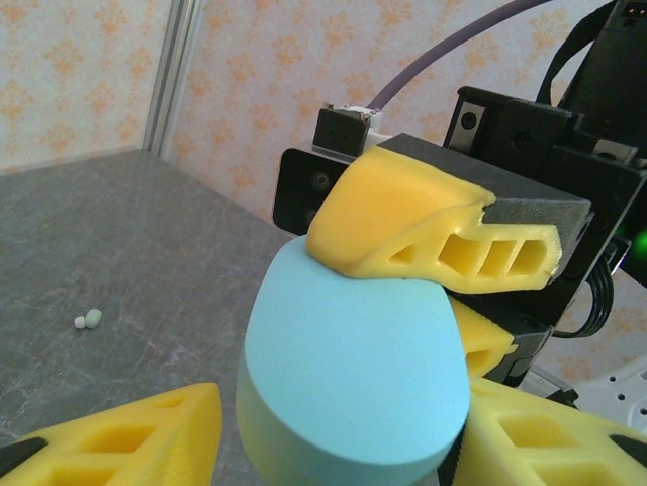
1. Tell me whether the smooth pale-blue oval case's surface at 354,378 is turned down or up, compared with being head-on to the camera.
Up
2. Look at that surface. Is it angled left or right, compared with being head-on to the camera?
Right
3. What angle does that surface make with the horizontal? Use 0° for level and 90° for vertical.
14 degrees
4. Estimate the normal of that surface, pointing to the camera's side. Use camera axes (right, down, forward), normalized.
[0.19, -0.78, -0.60]
